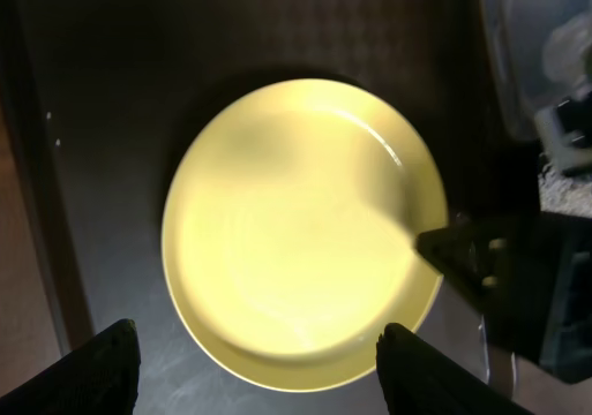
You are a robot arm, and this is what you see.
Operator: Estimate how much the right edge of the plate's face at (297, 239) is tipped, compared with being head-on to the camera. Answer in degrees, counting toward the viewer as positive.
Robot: -23
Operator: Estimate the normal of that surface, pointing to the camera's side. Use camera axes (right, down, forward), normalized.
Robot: x=0.38, y=0.06, z=-0.92
